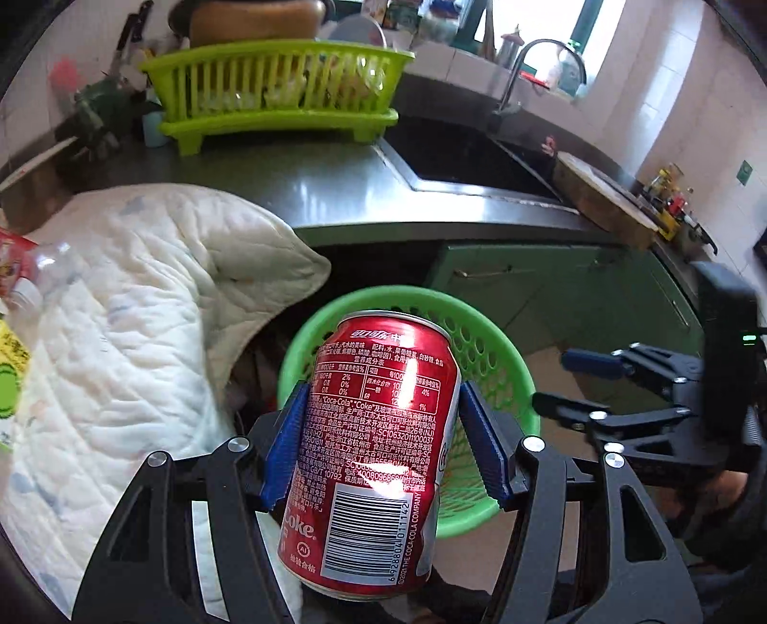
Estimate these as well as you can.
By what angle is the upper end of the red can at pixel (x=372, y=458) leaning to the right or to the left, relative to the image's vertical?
to the right by 13 degrees
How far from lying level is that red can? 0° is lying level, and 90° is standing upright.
10 degrees
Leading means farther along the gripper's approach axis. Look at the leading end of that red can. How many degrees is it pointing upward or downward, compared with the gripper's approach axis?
upward by 45 degrees
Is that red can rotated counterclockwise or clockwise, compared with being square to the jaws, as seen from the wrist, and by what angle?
clockwise by 17 degrees
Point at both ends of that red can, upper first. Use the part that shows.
(x=404, y=313) and (x=338, y=597)
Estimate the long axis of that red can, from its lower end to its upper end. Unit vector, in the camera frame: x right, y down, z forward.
(0.21, -0.85, 0.48)
